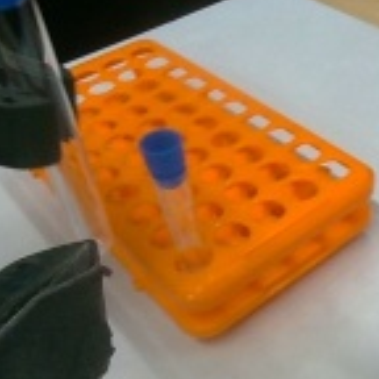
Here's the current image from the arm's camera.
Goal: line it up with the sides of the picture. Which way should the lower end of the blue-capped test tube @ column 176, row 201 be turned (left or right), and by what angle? Turn it 15 degrees left.
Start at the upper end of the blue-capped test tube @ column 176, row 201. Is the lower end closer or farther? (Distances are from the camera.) Farther.
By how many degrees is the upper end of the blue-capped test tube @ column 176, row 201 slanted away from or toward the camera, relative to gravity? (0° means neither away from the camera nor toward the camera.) 5 degrees toward the camera.
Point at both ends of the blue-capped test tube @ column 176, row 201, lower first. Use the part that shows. column 195, row 270 and column 156, row 130
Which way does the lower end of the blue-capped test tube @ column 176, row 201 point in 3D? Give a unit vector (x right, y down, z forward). [0.17, 0.72, 0.68]
